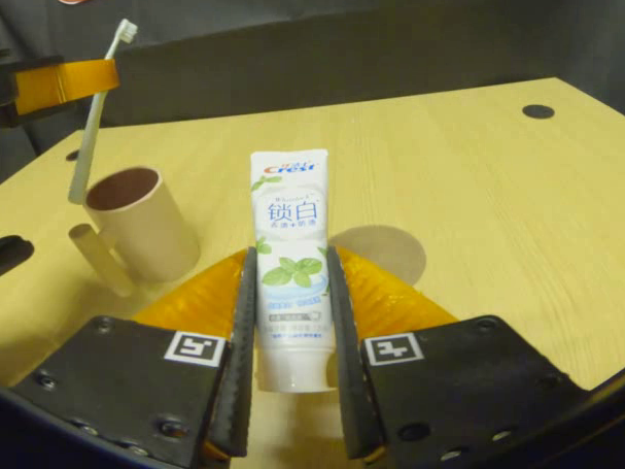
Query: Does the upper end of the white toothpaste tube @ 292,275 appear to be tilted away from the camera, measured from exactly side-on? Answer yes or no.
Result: yes
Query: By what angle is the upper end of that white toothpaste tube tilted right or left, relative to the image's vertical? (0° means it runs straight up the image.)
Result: left by 3°
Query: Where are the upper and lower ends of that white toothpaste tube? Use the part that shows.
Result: 286,150 and 301,392
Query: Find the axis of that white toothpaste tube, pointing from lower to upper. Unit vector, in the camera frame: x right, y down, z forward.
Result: x=-0.07, y=-0.96, z=0.27
